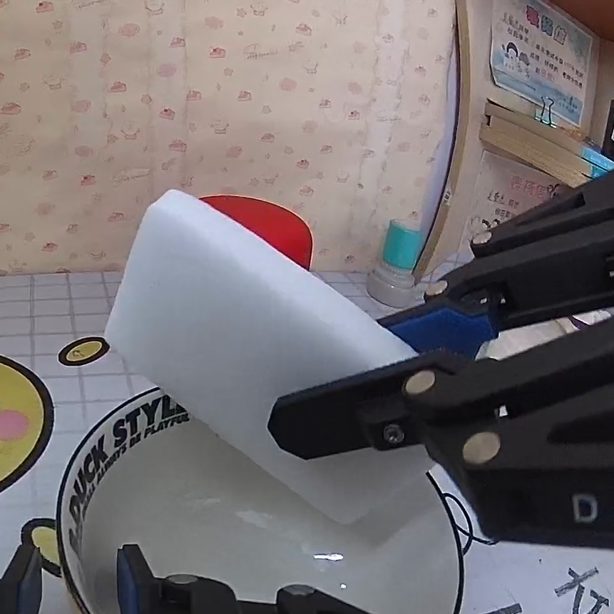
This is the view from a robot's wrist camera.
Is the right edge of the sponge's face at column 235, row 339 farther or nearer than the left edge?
nearer

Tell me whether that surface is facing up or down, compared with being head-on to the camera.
down

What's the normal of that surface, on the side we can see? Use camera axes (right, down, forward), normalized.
x=-0.22, y=0.34, z=-0.91

